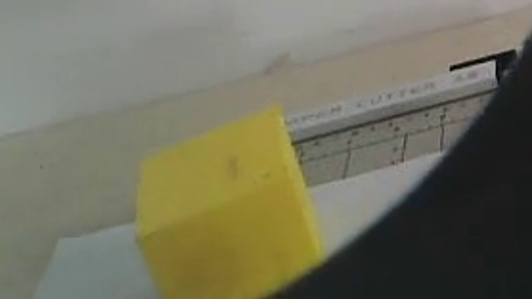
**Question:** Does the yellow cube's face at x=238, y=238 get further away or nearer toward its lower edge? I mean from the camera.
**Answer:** Further away

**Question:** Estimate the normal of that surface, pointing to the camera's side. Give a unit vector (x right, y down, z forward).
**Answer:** [0.13, 0.49, -0.86]

